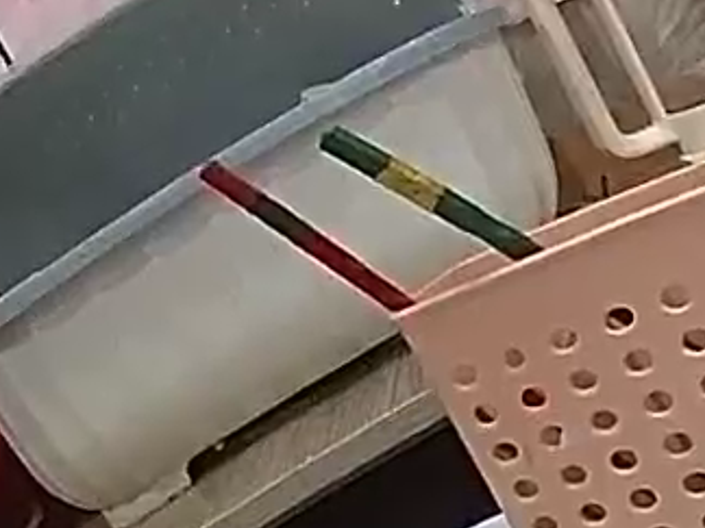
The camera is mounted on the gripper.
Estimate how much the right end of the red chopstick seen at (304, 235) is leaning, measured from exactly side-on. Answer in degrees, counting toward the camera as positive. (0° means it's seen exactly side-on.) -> -2
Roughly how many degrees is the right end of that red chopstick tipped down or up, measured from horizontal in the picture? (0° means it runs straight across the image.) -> down by 35°
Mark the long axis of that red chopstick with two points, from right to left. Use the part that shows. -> (407, 308) and (202, 165)
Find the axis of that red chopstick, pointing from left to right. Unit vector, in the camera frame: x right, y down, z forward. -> [0.80, 0.59, 0.08]
